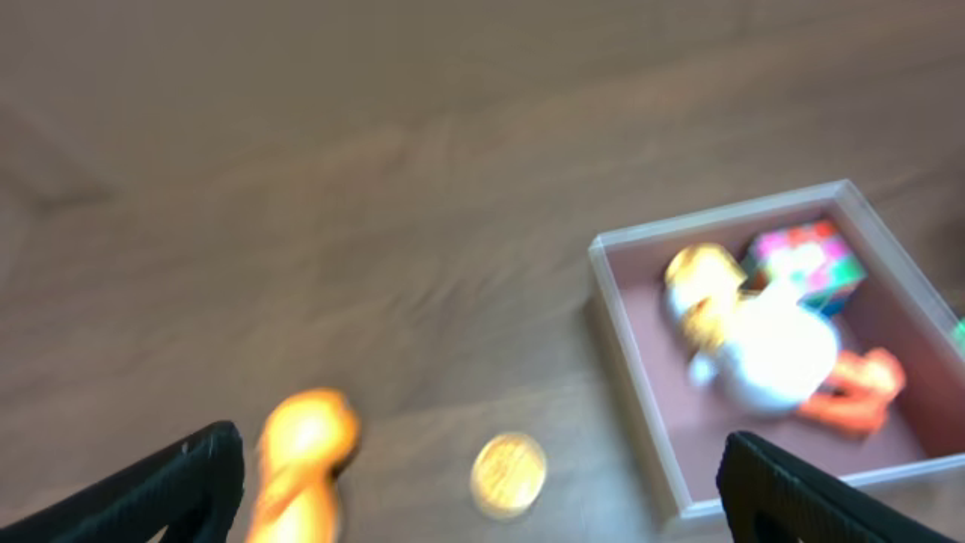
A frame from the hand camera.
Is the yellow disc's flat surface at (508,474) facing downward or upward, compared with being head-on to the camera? upward
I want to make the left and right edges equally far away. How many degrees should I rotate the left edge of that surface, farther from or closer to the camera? turn it 7 degrees closer to the camera
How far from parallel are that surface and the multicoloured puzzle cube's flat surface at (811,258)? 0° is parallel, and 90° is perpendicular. 1 degree
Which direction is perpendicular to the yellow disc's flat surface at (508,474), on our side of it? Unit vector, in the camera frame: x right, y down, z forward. x=-0.17, y=-0.54, z=-0.82
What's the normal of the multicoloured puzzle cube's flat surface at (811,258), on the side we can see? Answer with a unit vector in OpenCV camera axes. x=-0.18, y=-0.54, z=-0.82
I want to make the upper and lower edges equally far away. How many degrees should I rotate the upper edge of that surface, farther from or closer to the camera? turn it 36 degrees closer to the camera
